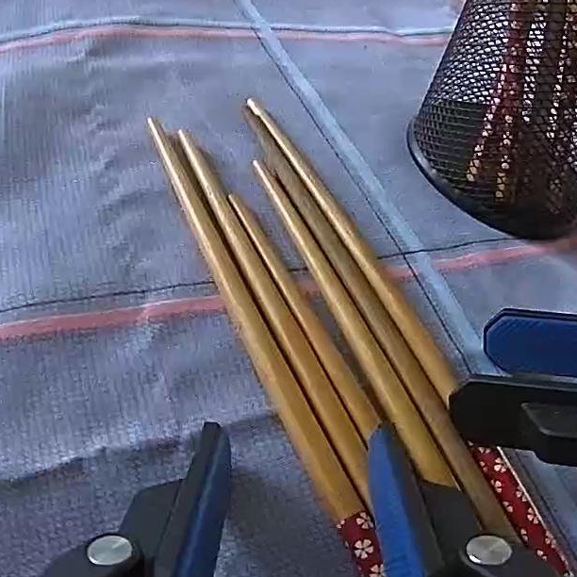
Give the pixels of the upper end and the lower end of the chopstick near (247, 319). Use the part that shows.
(152, 117) and (348, 517)
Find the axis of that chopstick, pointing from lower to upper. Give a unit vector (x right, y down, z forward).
(-0.41, -0.74, 0.53)
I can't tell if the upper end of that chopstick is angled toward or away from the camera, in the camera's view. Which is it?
away
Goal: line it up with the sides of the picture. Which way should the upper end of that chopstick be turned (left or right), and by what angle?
turn it 26° right
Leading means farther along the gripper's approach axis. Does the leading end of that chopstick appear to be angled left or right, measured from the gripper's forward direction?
left
